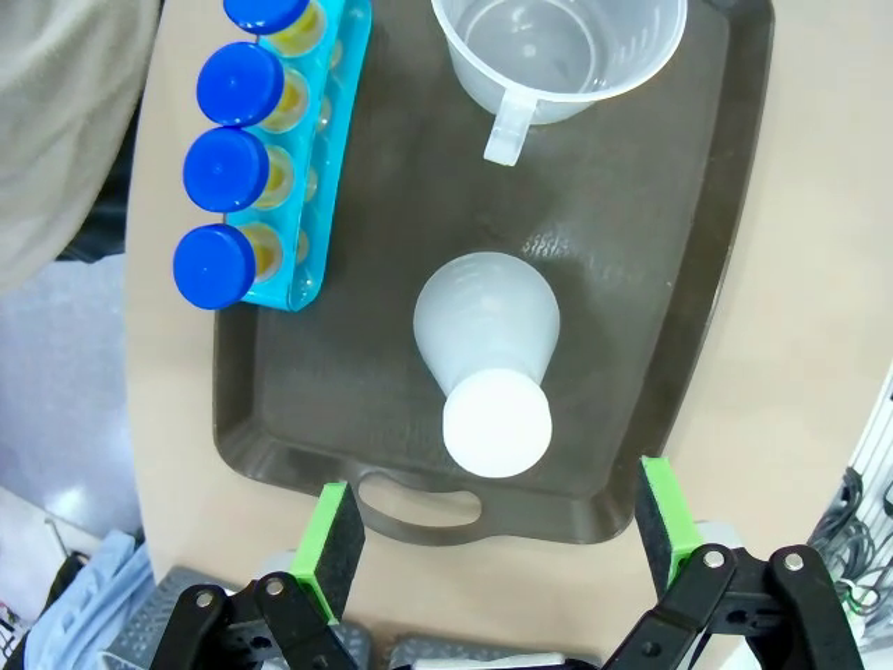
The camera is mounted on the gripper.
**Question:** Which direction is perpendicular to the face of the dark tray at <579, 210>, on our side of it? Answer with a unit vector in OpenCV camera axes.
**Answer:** (-0.05, 0.30, -0.95)

